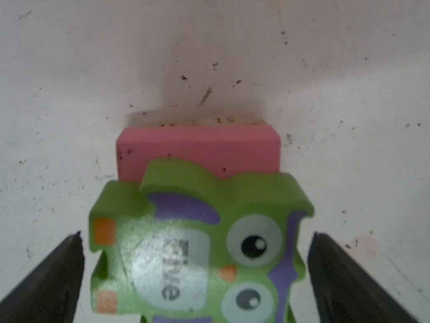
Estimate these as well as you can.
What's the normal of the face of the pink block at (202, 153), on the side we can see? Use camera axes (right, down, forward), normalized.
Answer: x=0.07, y=0.33, z=-0.94
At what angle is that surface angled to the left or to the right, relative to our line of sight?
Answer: 2° right.
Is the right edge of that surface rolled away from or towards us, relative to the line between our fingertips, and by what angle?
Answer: 0°.
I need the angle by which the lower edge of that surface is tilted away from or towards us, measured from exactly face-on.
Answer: 18° away.
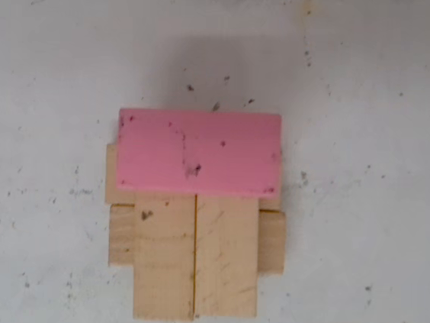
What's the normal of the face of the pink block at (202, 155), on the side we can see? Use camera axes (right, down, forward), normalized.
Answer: x=0.03, y=-0.09, z=-1.00
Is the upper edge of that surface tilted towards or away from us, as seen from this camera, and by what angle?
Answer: 6° away.
